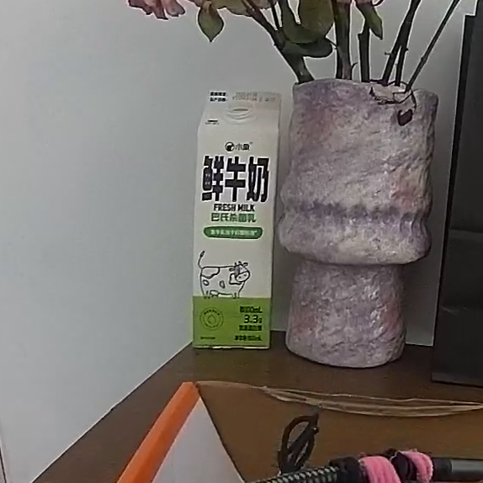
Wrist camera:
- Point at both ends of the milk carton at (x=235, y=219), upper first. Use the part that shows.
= (x=244, y=90) and (x=231, y=349)
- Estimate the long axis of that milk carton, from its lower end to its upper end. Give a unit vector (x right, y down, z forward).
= [0.03, -0.99, -0.13]
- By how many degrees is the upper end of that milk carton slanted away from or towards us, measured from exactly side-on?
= Towards by 6 degrees
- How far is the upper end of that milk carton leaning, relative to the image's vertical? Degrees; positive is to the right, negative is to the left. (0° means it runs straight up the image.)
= 3
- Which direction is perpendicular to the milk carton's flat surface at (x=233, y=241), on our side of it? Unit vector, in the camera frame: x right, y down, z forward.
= [-0.07, 0.13, -0.99]
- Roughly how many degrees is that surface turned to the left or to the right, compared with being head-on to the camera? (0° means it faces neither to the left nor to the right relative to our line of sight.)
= Left by 5 degrees
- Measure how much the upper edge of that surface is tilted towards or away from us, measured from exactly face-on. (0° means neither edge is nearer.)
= Towards by 8 degrees
